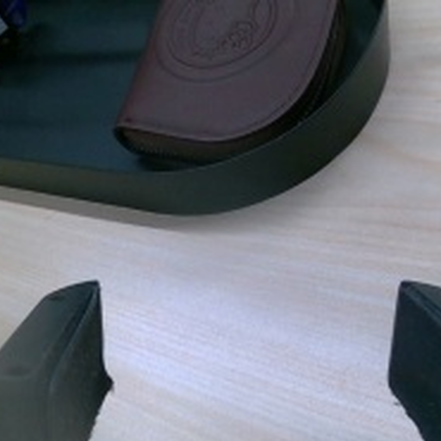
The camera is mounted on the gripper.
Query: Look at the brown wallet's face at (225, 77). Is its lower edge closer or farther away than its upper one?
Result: Closer.
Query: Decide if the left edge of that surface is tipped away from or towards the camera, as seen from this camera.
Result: Away from the camera.
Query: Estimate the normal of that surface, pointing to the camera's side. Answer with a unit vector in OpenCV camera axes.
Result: [-0.34, -0.41, -0.85]
